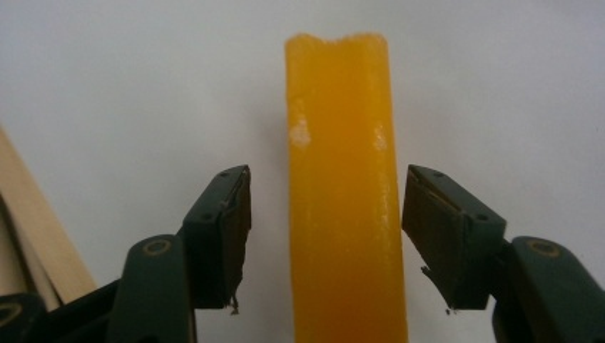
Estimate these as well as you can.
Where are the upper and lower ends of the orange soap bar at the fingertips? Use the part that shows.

<333, 31> and <354, 342>

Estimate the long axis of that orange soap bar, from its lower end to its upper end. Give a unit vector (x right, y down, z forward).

[-0.05, -0.99, 0.14]

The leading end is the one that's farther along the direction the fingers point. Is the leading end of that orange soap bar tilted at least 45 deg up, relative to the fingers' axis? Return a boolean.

True

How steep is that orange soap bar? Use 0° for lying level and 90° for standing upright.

3 deg.

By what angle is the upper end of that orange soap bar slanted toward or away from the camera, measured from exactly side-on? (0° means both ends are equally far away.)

7 deg away from the camera.

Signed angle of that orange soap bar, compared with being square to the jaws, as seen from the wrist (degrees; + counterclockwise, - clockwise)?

3

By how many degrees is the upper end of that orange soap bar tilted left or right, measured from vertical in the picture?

4 deg left.

